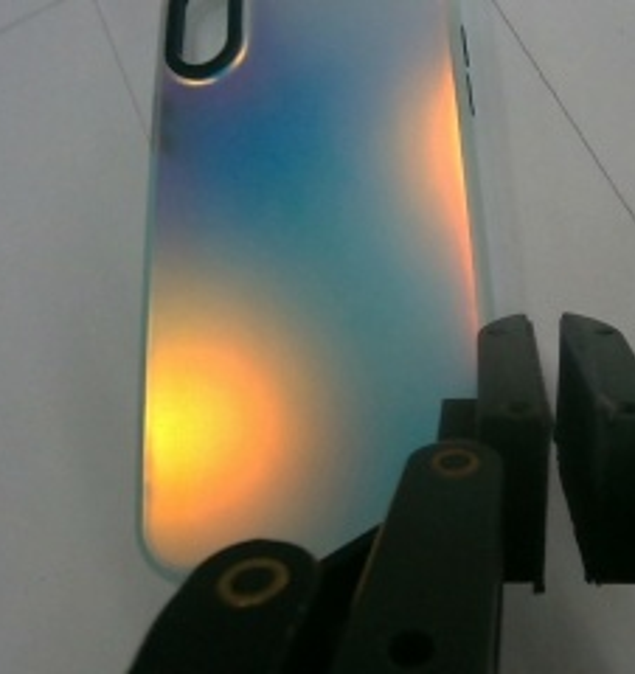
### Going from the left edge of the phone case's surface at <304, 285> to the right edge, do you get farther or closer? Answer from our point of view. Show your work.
Normal (right, down, forward): (-0.37, -0.23, -0.90)
Result: Closer

